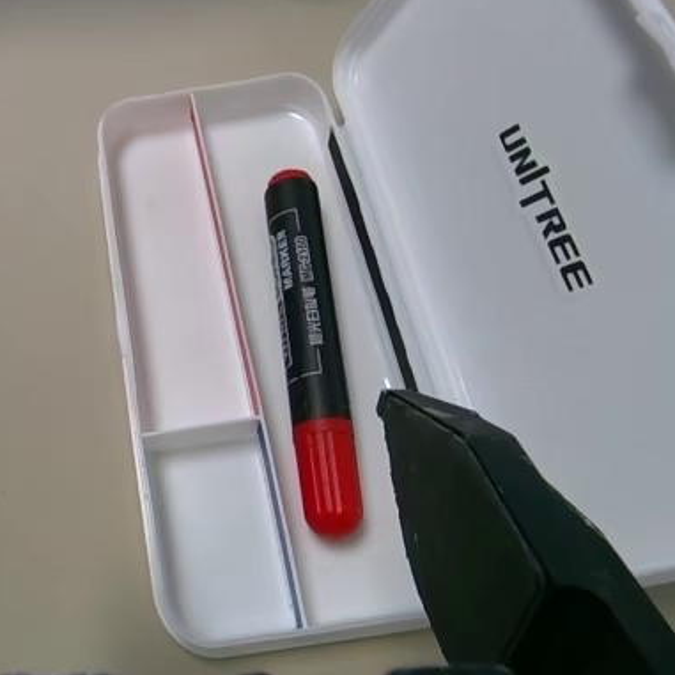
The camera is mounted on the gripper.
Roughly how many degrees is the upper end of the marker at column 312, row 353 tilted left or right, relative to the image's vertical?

7 degrees left

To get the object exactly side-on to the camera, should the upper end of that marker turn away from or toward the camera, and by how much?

Turn it 25 degrees toward the camera

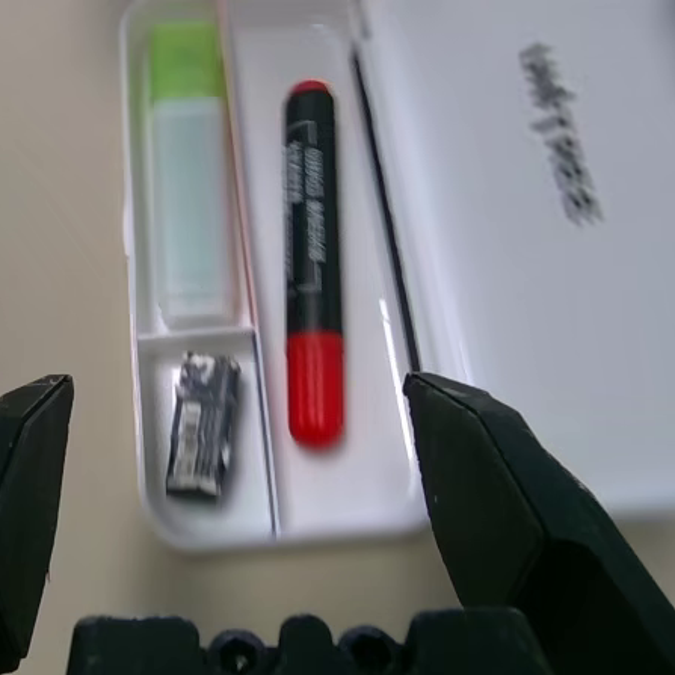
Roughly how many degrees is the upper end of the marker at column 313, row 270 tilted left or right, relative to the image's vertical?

0 degrees

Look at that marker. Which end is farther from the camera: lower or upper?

Upper

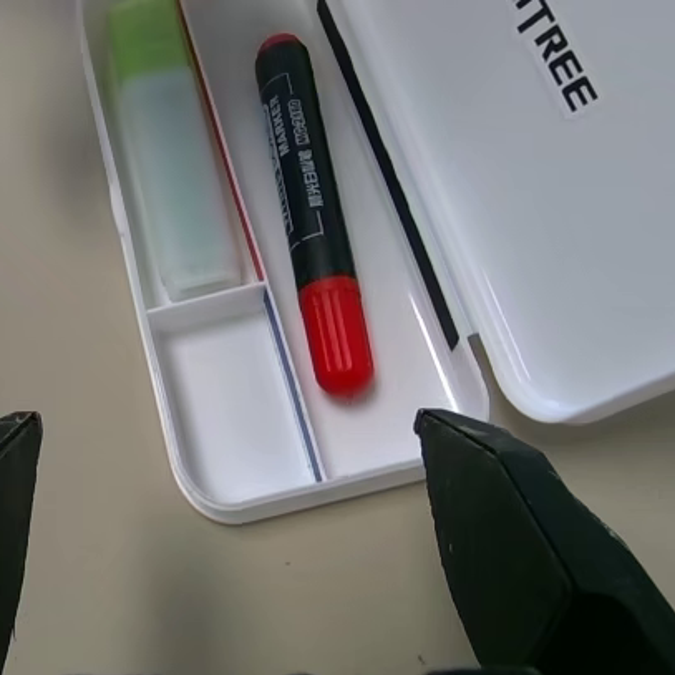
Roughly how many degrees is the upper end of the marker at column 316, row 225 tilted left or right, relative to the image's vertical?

11 degrees left

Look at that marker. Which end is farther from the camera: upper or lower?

Upper

